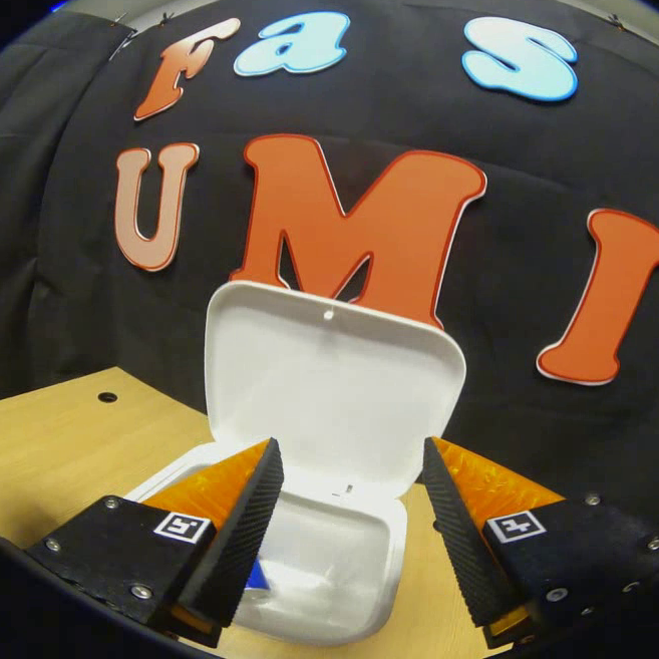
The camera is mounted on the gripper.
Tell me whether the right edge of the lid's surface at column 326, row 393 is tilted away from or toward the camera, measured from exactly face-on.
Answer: Toward.
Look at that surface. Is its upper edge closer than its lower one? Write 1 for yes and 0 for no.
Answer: 1
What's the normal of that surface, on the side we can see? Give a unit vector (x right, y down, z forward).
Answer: x=-0.33, y=0.29, z=-0.90
